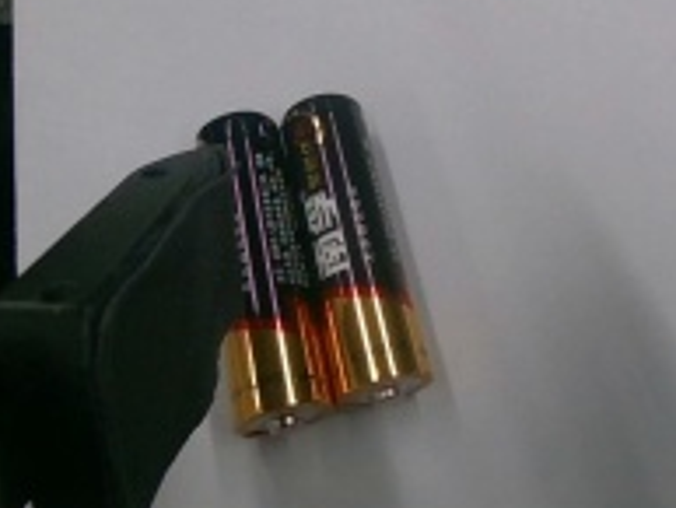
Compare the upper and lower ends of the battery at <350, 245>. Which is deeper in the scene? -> upper
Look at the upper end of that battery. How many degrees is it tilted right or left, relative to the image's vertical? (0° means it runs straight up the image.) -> 13 degrees left
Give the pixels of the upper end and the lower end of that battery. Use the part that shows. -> <317, 96> and <386, 400>
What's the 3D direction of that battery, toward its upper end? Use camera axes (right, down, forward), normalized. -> (-0.20, -0.89, 0.42)
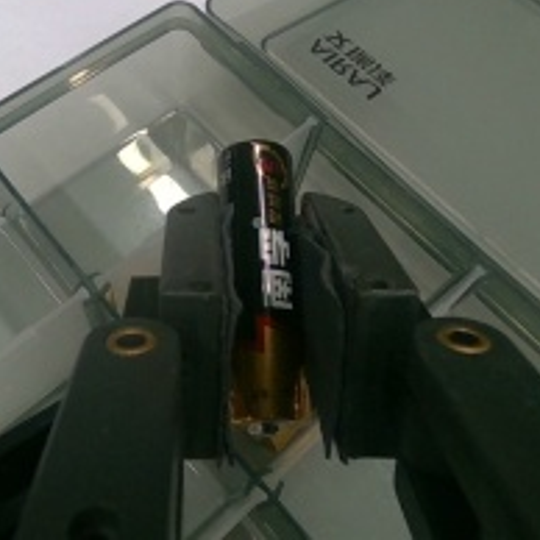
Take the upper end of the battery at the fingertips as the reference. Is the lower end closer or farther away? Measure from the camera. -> closer
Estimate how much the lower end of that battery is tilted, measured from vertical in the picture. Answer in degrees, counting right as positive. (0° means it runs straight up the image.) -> 3
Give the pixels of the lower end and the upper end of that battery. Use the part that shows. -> <274, 432> and <257, 140>
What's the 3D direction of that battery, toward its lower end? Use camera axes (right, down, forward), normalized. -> (0.05, 0.91, -0.41)
